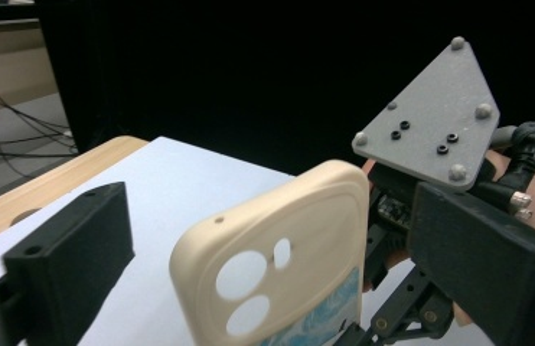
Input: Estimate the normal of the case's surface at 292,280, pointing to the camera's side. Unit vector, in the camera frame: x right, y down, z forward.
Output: x=0.58, y=0.36, z=-0.73
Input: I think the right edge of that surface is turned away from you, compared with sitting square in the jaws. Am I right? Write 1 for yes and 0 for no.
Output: 1
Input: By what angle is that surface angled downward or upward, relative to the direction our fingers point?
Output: downward by 8 degrees
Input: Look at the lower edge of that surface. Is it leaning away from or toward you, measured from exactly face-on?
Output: away from me
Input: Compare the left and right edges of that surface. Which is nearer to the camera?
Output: the left edge
